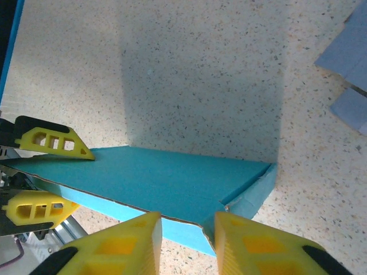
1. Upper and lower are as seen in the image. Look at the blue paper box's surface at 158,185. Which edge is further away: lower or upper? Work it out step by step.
Normal (right, down, forward): x=0.01, y=-0.99, z=-0.11
Result: The upper edge
